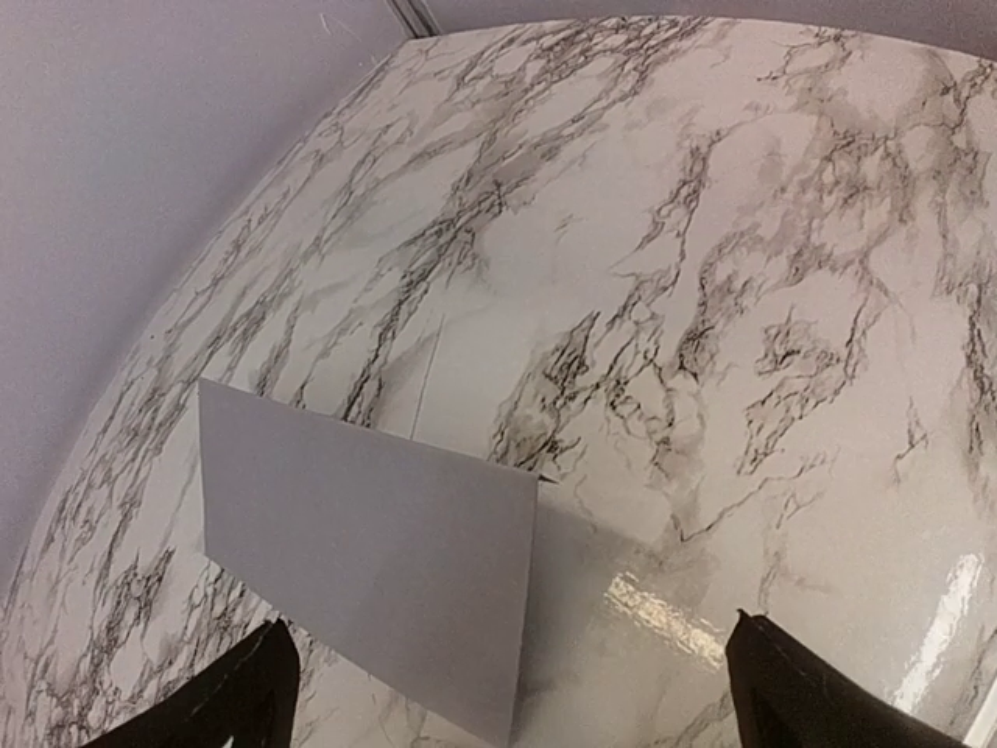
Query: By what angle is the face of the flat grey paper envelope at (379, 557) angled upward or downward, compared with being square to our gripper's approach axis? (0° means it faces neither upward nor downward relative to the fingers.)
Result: 19° upward
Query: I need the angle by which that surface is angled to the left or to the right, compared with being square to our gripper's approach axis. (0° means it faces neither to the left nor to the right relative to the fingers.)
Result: 34° to the left
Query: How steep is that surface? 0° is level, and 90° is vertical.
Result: 33°
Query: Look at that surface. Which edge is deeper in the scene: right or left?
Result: The left edge
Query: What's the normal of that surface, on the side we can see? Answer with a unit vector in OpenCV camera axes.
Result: [-0.56, 0.07, -0.82]
